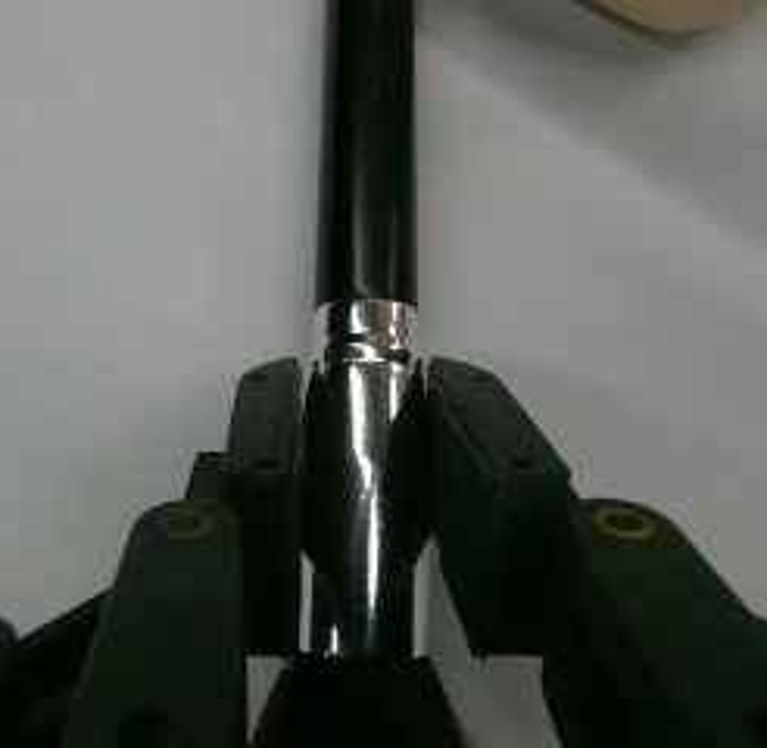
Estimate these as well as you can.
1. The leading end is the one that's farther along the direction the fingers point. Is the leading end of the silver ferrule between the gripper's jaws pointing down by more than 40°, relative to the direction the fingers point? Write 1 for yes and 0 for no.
0
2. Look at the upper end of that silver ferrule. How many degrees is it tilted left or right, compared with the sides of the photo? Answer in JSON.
{"direction": "right", "degrees": 1}
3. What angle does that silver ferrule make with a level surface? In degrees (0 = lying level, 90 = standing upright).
1°
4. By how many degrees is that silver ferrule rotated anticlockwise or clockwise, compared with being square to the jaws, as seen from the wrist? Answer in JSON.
{"direction": "clockwise", "degrees": 2}
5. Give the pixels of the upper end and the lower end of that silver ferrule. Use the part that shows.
(370, 300) and (365, 658)
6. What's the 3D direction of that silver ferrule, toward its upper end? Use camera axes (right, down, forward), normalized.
(0.01, -0.97, 0.25)
